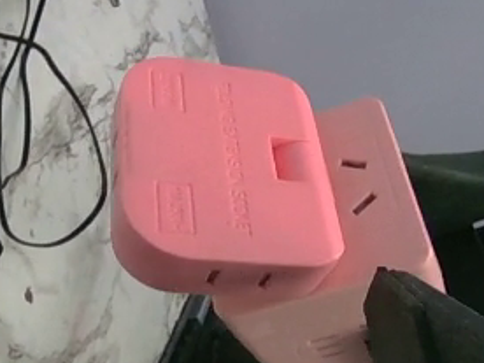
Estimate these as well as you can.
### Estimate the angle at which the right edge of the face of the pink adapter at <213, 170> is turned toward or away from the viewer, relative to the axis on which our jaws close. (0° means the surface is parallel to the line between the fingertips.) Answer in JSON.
{"direction": "away", "degrees": 16}

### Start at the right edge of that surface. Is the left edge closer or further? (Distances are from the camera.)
closer

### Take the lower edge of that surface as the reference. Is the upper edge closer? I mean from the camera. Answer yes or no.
no

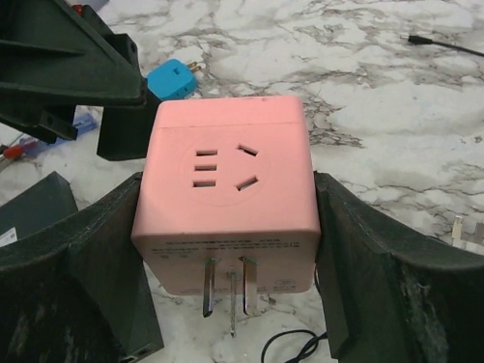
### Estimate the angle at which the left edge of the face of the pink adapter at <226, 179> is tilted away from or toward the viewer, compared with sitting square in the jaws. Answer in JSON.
{"direction": "away", "degrees": 2}

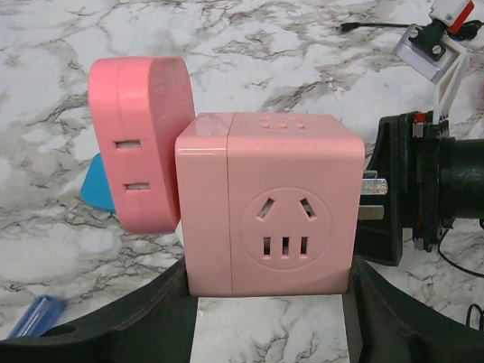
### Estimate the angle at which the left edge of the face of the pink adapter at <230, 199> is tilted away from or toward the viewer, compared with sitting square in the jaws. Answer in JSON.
{"direction": "toward", "degrees": 7}

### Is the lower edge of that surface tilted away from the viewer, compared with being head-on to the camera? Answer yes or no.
yes

